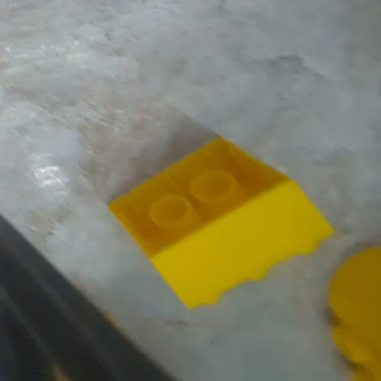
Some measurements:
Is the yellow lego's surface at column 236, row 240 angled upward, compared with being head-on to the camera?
No
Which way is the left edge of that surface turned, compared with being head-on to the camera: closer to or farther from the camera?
Closer
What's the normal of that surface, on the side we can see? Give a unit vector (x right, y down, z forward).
x=0.45, y=0.40, z=-0.80
